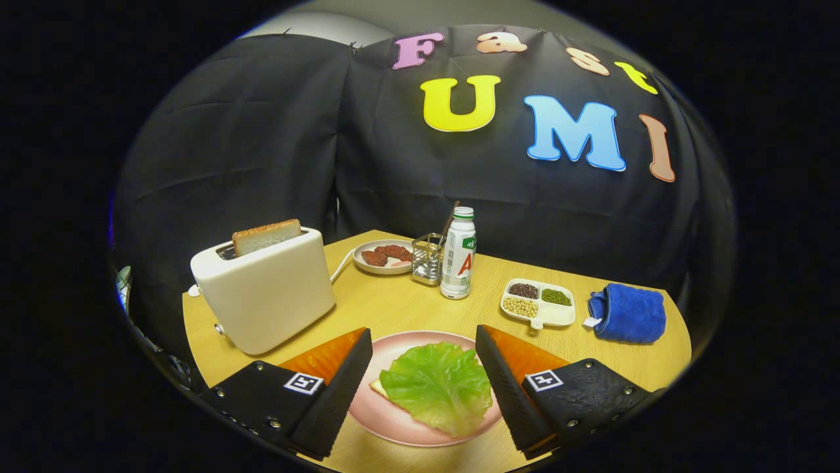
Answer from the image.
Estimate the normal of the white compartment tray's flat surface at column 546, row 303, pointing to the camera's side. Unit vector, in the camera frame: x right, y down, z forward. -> [-0.01, -0.94, -0.35]
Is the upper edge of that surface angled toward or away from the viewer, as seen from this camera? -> Away
